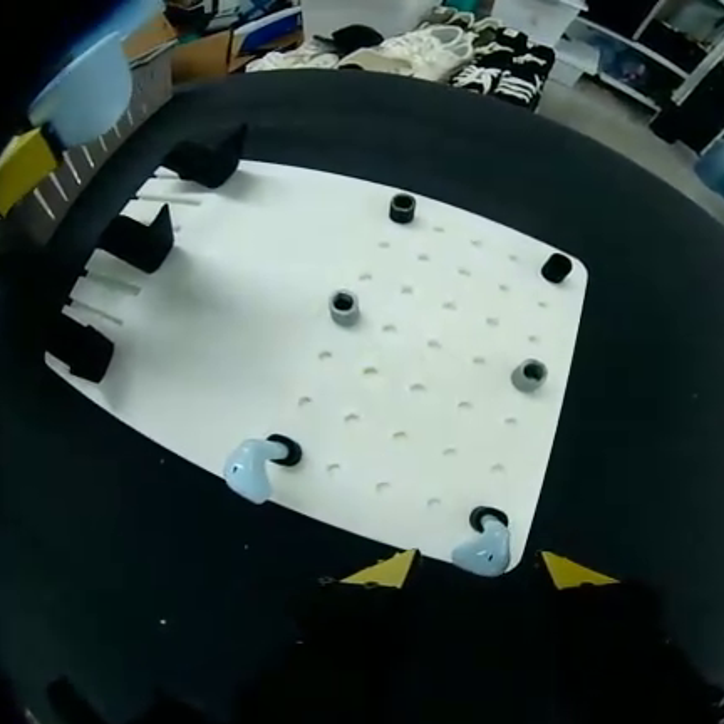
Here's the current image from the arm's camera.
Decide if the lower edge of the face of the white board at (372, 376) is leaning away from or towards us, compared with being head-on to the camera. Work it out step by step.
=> Normal (right, down, forward): [-0.06, -0.34, -0.94]
Result: towards us
